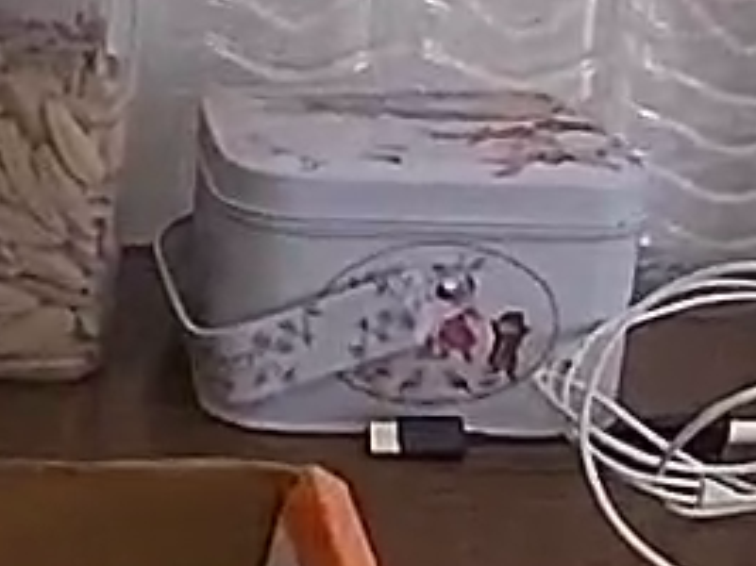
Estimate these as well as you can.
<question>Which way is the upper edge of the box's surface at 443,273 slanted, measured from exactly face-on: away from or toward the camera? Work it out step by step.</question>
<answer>Normal (right, down, forward): x=0.25, y=0.21, z=-0.95
Result: toward</answer>
